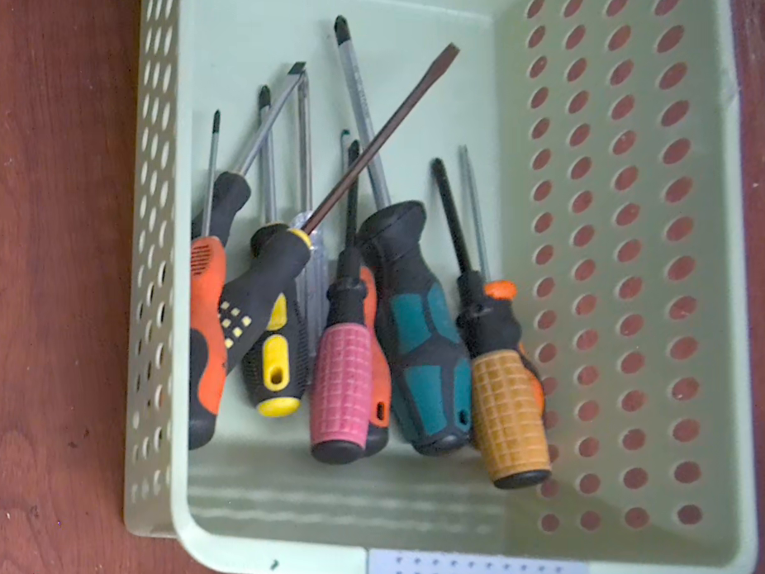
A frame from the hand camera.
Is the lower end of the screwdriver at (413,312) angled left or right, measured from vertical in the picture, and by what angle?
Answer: 14 deg right
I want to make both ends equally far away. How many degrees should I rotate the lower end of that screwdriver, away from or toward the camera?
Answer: turn it 19 deg away from the camera
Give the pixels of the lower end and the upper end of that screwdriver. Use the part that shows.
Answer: (448,453) and (378,164)
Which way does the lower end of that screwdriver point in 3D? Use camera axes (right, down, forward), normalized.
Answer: [0.27, 0.89, -0.36]
